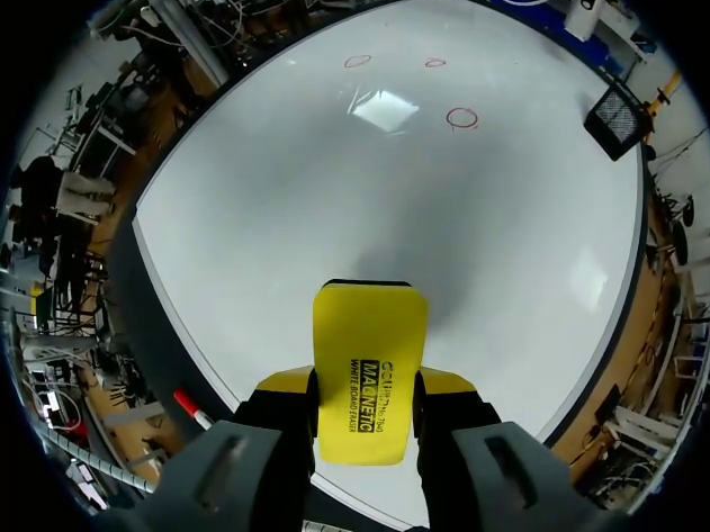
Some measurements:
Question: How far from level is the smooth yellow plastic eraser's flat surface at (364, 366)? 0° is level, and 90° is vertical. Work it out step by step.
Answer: Normal (right, down, forward): x=-0.04, y=-0.07, z=-1.00
Up: x=-0.16, y=-0.16, z=-0.97
Result: 9°

